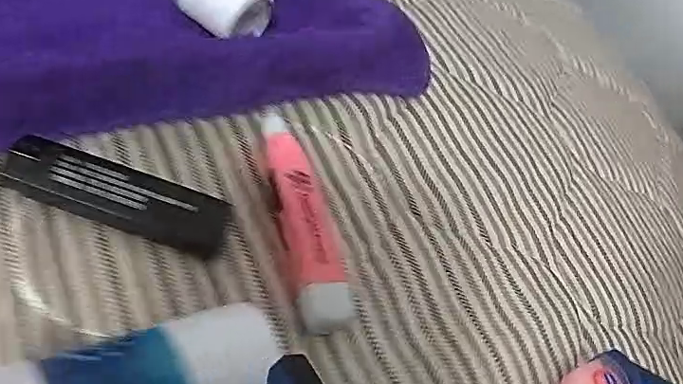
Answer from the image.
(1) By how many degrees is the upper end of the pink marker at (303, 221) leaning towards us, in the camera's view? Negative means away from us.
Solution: -30
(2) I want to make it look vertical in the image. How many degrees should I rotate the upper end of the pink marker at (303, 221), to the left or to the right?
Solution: Turn it 14° to the right.
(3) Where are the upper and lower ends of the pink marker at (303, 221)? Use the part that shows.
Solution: (273, 110) and (329, 332)
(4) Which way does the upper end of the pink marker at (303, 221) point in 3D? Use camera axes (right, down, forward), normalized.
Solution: x=-0.26, y=-0.83, z=0.50
